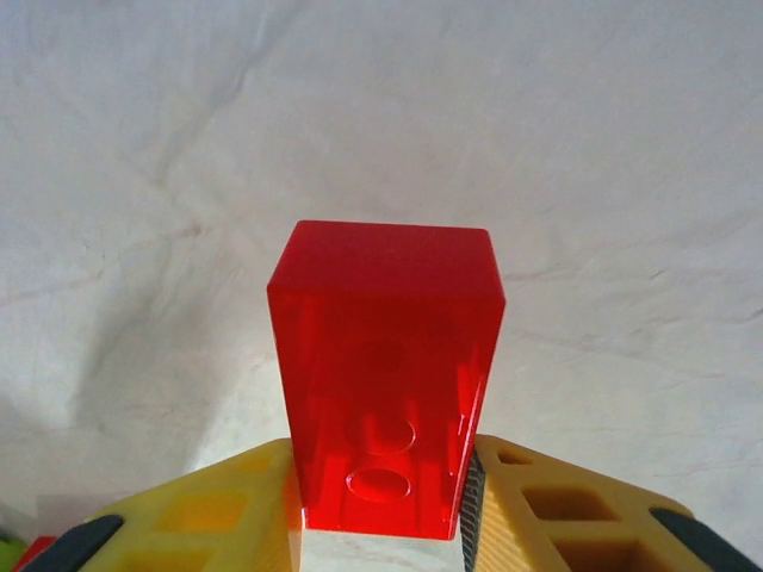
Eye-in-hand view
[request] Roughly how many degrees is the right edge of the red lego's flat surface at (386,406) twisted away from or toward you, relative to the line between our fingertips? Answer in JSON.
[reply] {"direction": "toward", "degrees": 3}
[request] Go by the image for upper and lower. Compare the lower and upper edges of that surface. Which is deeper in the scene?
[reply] Lower
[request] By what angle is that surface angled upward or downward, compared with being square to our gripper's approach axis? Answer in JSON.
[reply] {"direction": "down", "degrees": 5}
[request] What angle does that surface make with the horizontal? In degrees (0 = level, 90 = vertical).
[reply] 8°
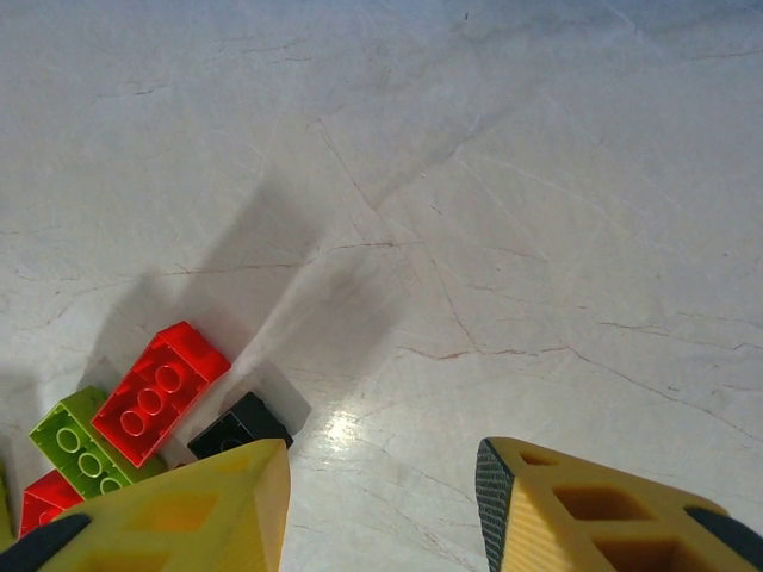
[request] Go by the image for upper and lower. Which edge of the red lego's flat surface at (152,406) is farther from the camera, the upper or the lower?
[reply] Lower
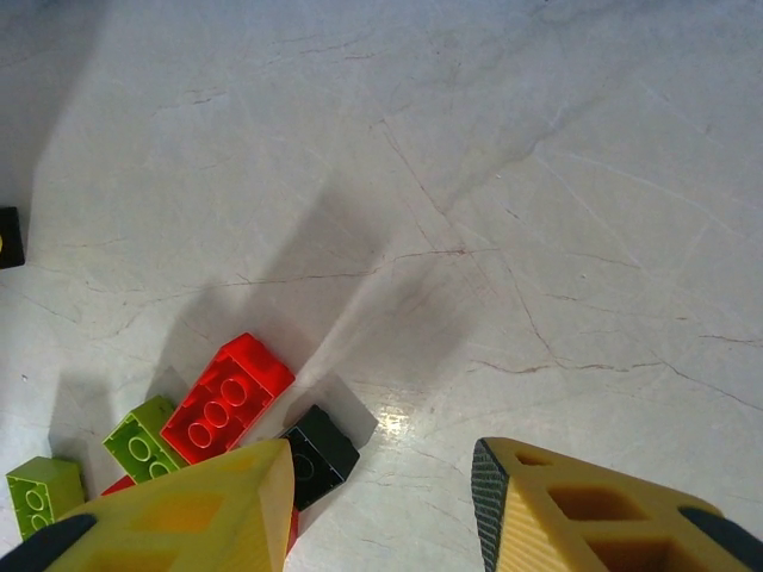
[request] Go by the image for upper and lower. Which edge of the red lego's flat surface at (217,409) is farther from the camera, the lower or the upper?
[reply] Lower
